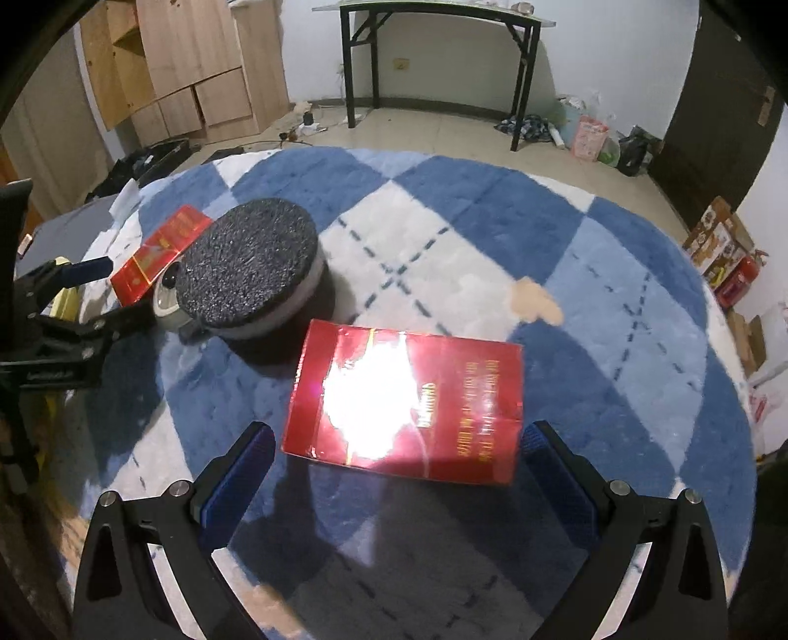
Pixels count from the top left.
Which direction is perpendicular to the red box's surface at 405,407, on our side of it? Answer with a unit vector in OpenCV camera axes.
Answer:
(-0.07, -0.43, -0.90)
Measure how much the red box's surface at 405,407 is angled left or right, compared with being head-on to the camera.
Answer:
Left by 2 degrees.
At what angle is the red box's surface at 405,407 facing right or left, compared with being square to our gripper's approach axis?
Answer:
Left by 5 degrees.
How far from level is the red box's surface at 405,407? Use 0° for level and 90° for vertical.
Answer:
4 degrees.
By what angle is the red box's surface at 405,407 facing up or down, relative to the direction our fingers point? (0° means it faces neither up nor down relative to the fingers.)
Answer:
Up by 38 degrees.
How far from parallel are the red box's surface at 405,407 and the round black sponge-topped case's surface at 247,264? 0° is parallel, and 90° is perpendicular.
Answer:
3 degrees.
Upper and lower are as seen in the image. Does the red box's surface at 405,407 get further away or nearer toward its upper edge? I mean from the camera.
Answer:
Further away.
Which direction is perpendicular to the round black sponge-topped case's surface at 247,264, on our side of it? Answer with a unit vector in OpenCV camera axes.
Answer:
(-0.02, -0.41, -0.91)
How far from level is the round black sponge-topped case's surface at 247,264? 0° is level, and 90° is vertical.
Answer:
4 degrees.
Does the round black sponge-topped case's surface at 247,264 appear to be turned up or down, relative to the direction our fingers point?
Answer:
Up.
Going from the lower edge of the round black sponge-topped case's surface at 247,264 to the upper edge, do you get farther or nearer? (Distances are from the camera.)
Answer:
Farther.
